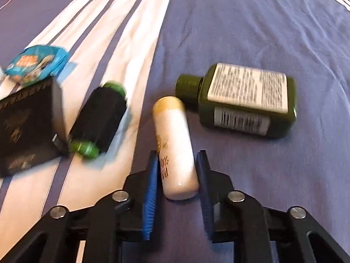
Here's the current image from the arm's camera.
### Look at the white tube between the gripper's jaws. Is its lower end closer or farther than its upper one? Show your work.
Ends: lower x=182, y=200; upper x=166, y=96
Axis, upper to lower (right, down, forward): x=0.14, y=0.81, z=-0.57
Result: Closer

